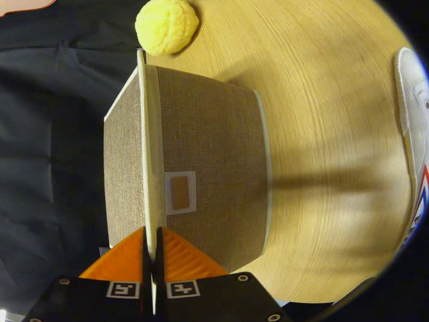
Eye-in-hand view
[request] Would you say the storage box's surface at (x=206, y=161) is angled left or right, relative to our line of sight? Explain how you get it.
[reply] Normal (right, down, forward): x=0.72, y=-0.06, z=-0.69
Result: right
